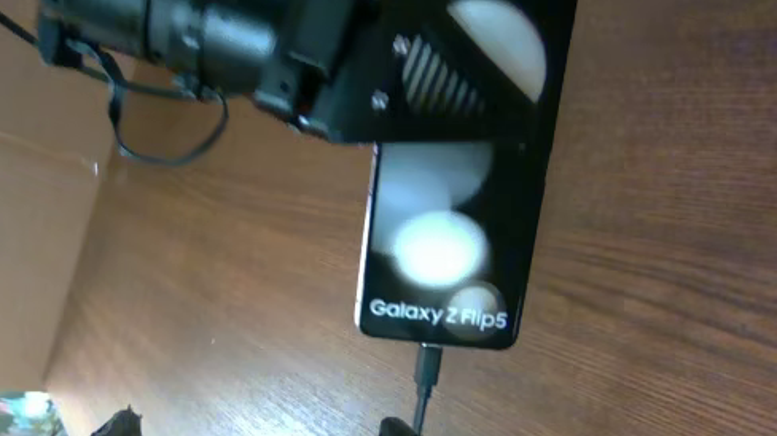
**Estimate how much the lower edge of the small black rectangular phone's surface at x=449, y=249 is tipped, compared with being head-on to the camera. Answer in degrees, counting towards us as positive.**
-7

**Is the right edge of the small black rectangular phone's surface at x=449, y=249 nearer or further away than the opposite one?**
further away

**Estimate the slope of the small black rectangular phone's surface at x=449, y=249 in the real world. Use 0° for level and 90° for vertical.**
48°

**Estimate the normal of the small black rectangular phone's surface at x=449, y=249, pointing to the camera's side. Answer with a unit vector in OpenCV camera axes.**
(0.08, 0.06, -0.99)

